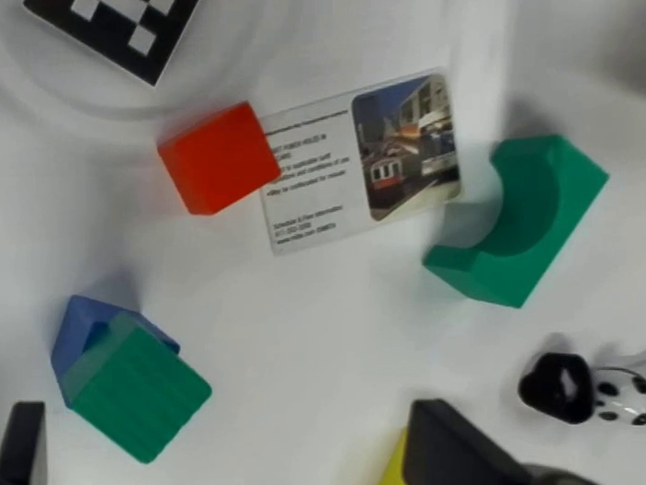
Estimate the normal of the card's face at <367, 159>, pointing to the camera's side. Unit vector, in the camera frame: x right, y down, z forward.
[0.45, 0.09, -0.89]
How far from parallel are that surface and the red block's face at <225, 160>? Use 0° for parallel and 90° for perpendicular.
3°
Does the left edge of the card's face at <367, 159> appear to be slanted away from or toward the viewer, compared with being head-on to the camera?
toward
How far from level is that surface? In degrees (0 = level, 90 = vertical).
1°
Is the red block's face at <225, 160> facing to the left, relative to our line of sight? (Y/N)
N
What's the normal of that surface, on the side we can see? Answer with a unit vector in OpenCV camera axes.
[0.40, 0.10, -0.91]
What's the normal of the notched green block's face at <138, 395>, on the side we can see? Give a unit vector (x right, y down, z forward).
[0.37, 0.05, -0.93]
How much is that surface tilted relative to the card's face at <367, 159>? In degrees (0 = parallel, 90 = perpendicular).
6°
